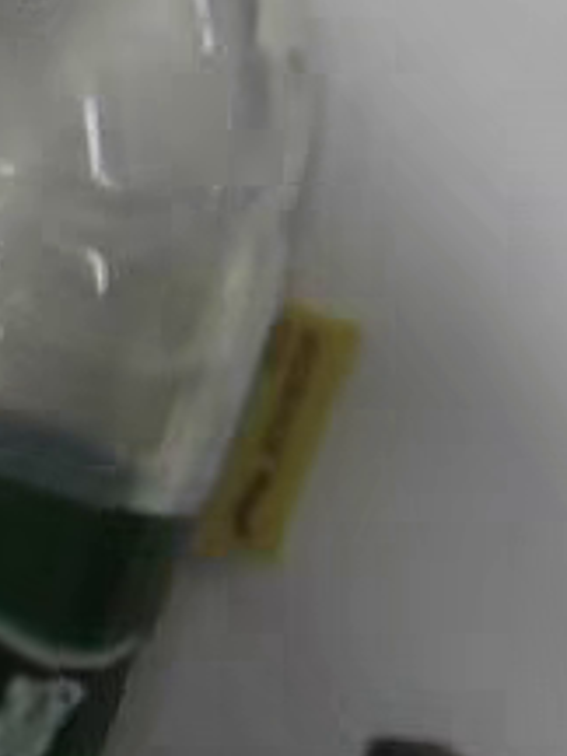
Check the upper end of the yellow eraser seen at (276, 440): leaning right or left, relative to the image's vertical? right
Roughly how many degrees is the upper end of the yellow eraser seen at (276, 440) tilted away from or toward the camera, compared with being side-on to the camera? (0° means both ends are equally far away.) toward by 4°
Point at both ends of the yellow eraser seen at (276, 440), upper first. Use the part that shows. (325, 313) and (228, 565)
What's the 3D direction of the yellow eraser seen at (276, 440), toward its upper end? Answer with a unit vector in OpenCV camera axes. (0.34, -0.94, -0.04)
